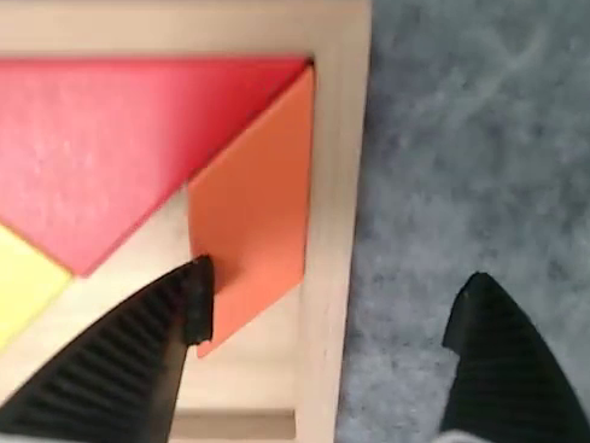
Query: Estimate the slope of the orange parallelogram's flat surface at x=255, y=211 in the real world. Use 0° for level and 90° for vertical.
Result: 2 degrees.
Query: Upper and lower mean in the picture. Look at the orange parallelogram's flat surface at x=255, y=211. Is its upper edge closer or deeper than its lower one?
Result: Closer.
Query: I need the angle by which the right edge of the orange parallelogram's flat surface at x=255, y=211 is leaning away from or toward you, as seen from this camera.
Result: 0 degrees.
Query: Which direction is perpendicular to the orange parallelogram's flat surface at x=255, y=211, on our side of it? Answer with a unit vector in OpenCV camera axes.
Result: (0.06, 0.53, -0.84)
